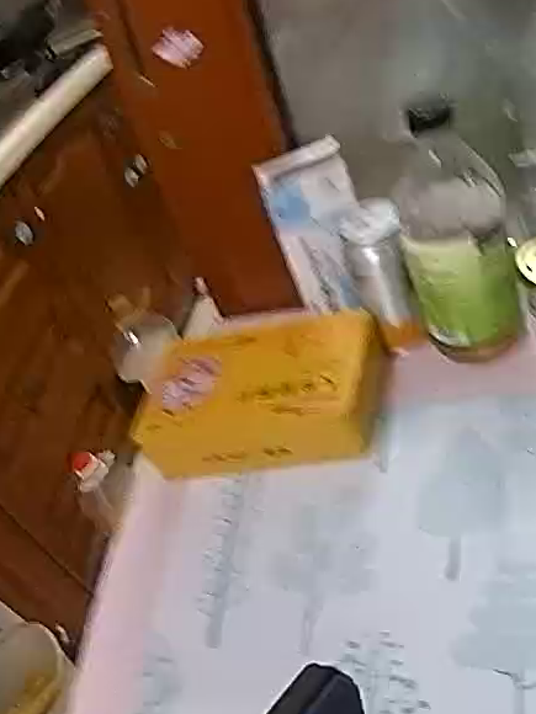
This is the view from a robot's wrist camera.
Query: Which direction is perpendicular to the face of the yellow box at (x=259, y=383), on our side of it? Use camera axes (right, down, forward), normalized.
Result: (-0.38, -0.69, -0.61)
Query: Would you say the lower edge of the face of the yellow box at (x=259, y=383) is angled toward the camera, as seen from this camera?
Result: yep
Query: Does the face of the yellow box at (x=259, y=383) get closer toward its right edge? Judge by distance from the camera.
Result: yep
